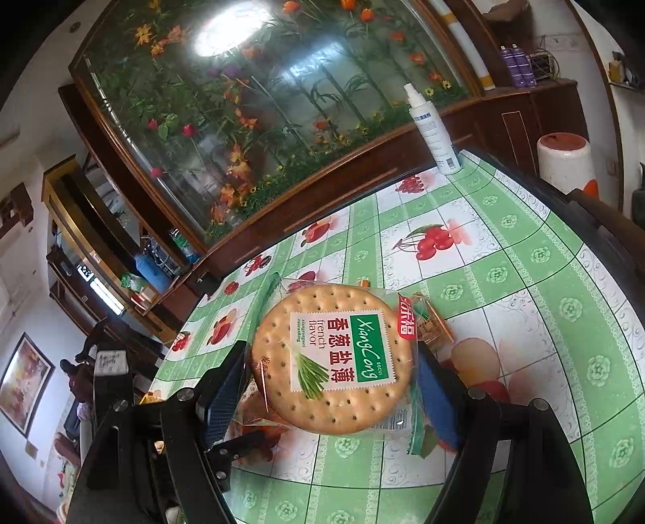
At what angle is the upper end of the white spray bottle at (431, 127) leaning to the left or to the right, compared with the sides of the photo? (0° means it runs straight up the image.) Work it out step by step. Ends: upper (407, 83); lower (451, 174)
Result: 26 degrees left.
